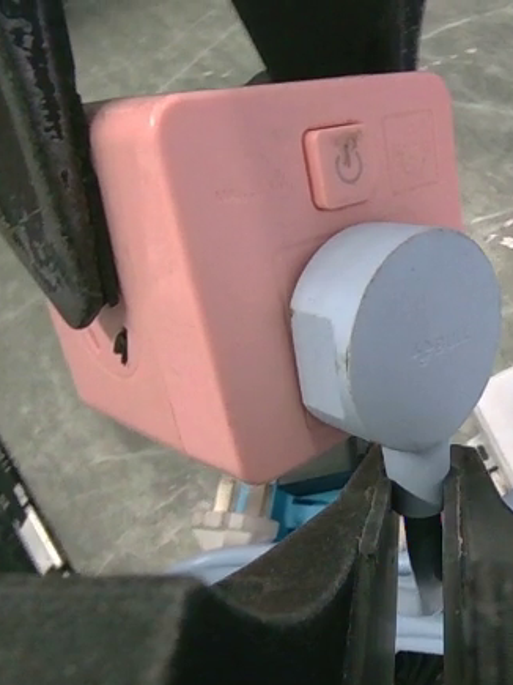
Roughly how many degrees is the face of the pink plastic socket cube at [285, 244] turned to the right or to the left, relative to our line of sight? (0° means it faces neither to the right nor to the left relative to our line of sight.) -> To the right by 31°
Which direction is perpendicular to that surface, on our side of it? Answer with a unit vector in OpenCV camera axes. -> (0.49, 0.12, -0.87)
